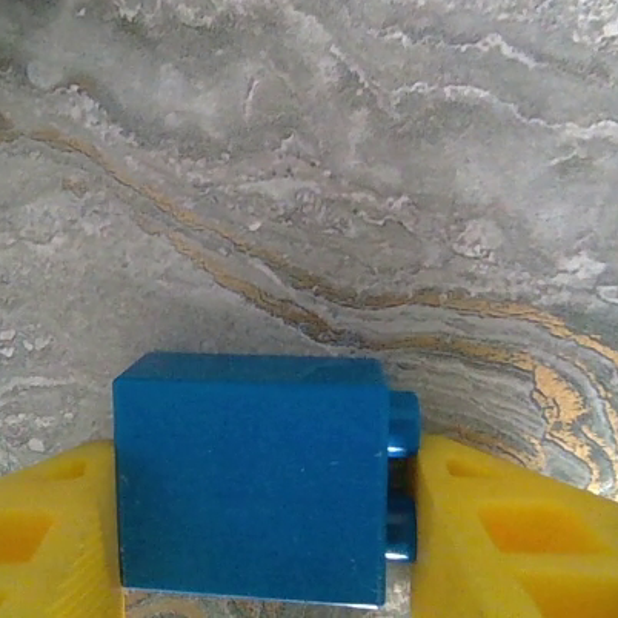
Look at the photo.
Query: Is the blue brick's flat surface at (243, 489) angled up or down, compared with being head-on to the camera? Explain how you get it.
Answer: Normal (right, down, forward): [-0.05, 0.15, -0.99]
Result: down
